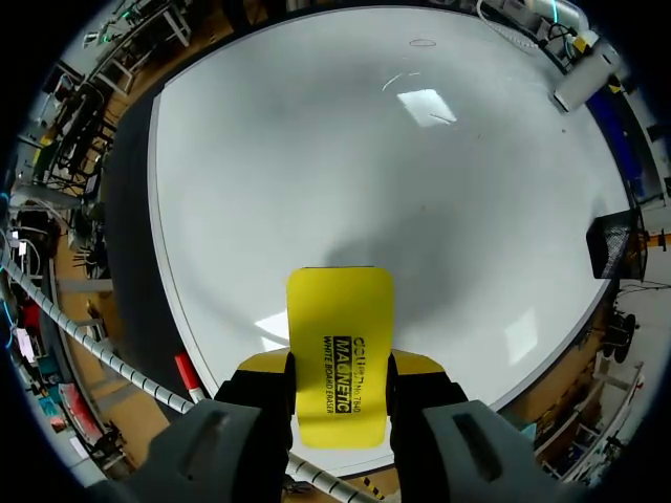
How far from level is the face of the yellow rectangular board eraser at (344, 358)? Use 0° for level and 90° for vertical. 4 degrees.
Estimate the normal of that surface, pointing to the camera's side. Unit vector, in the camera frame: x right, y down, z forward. x=-0.01, y=-0.14, z=-0.99
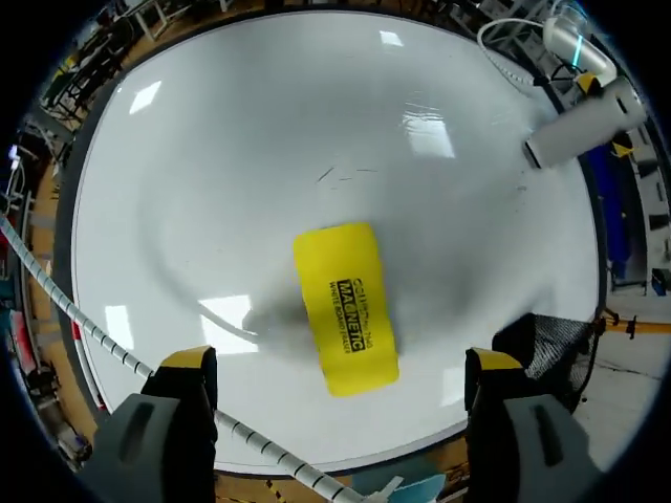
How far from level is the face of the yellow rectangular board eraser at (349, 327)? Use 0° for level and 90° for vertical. 1 degree.
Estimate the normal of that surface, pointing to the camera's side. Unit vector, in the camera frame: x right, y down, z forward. x=0.07, y=-0.07, z=-0.99
